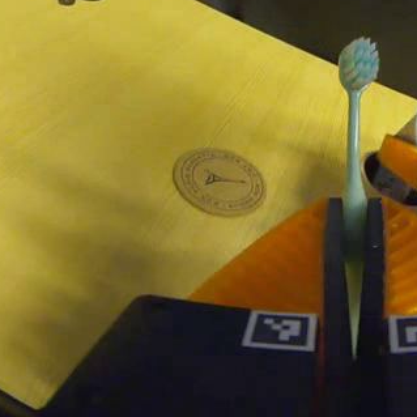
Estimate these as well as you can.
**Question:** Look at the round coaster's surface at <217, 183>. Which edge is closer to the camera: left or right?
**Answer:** Left

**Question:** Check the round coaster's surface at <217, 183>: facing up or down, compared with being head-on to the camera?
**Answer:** Up

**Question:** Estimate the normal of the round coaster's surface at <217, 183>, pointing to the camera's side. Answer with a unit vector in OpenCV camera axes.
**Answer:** [0.21, -0.53, -0.82]

